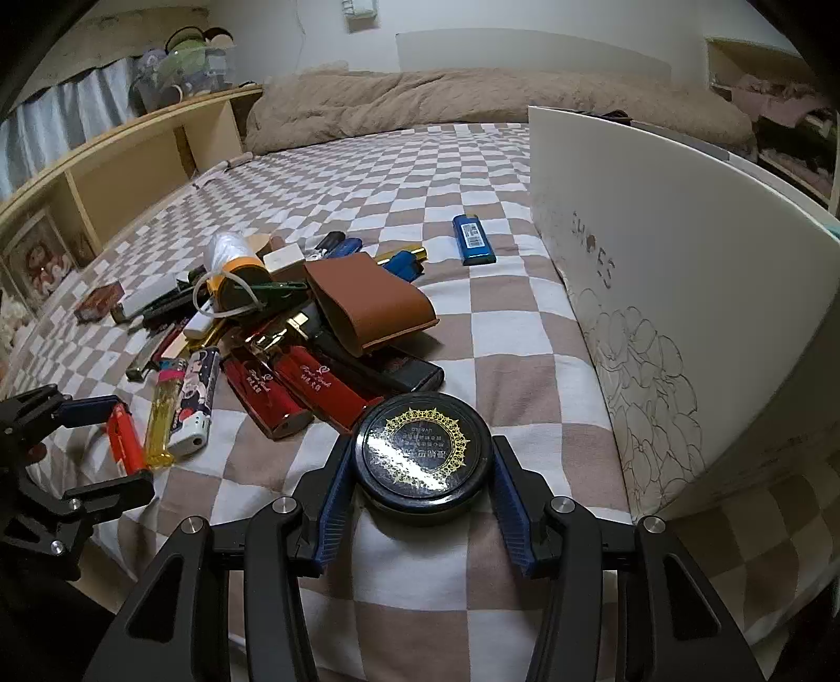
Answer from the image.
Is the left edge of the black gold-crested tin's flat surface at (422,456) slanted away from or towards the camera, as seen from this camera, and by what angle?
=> away from the camera by 1°
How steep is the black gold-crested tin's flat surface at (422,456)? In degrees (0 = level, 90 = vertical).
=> 6°
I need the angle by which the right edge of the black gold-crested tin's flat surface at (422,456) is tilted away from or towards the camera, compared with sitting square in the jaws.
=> towards the camera by 1°
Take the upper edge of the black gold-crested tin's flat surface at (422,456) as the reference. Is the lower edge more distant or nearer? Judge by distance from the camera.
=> nearer
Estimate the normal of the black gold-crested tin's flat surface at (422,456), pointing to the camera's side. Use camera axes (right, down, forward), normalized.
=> [-0.02, -0.70, -0.72]
